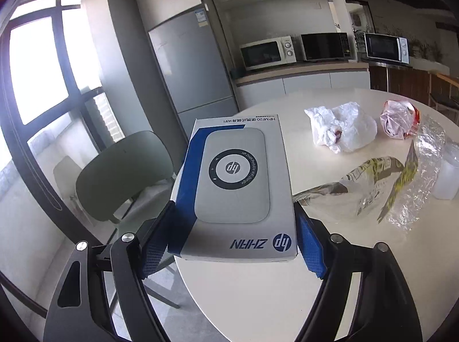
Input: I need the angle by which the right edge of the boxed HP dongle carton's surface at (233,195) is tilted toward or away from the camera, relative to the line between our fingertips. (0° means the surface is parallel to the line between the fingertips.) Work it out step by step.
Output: Normal (right, down, forward): [-0.16, -0.54, -0.83]
Line between the fingertips: [1.00, 0.01, 0.00]
Result: toward by 9 degrees
